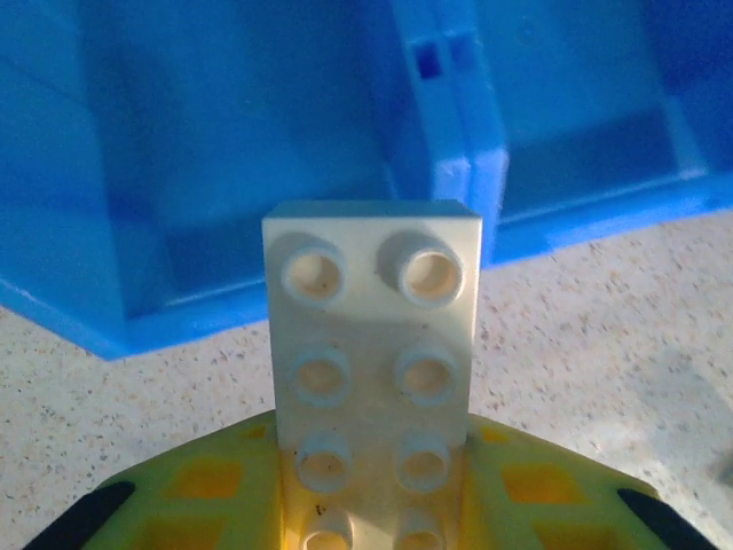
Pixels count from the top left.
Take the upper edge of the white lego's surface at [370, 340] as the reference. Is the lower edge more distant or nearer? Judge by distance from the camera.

more distant

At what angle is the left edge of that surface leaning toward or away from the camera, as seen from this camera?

toward the camera by 2°

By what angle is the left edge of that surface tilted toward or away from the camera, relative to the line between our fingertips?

toward the camera by 2°

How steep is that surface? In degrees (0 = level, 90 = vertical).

10°

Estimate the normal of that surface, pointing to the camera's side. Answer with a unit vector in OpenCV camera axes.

(0.02, 0.21, -0.98)

